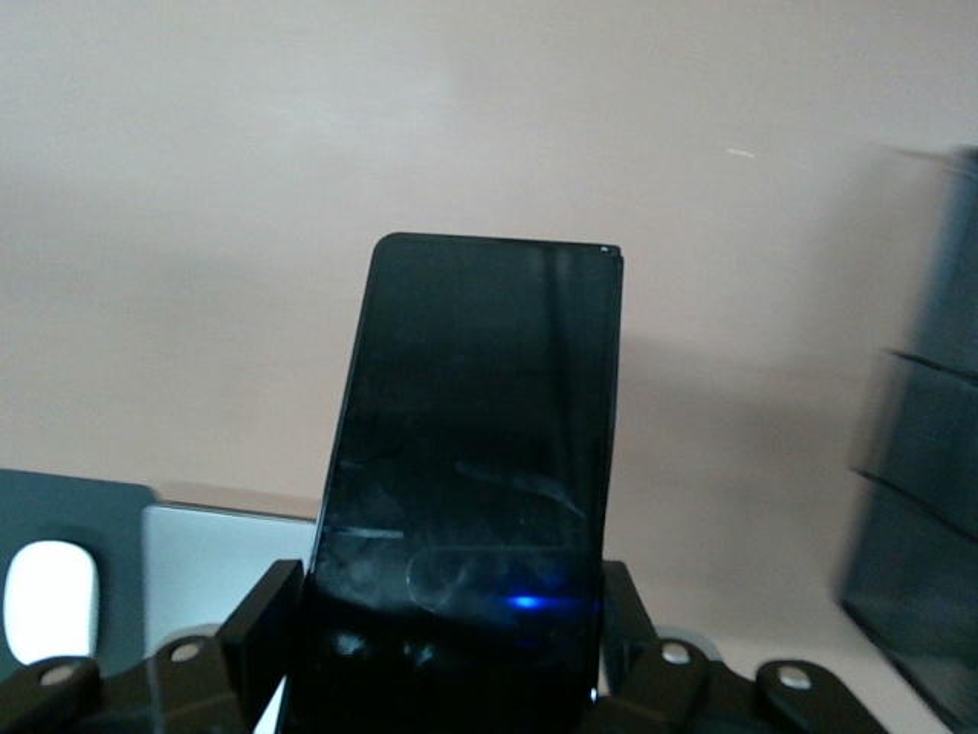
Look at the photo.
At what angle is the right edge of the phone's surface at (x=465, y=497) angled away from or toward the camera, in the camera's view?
toward by 7°
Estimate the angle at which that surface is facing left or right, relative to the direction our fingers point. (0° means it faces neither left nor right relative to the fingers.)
left by 5°
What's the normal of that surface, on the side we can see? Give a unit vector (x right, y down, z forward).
[-0.08, -0.29, -0.95]
